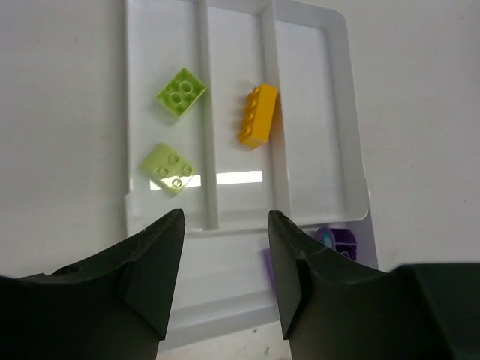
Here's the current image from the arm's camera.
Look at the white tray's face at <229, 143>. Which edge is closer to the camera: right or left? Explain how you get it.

Normal (right, down, forward): (0.36, -0.13, -0.92)
Result: Left

